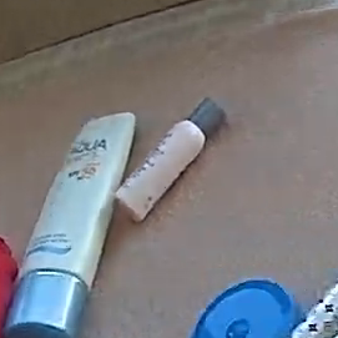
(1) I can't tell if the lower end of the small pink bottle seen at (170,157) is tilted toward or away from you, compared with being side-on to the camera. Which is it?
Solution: toward
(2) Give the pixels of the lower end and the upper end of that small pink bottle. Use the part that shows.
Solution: (124,212) and (218,105)
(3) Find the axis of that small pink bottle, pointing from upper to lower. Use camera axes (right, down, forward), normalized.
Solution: [-0.65, 0.72, -0.24]
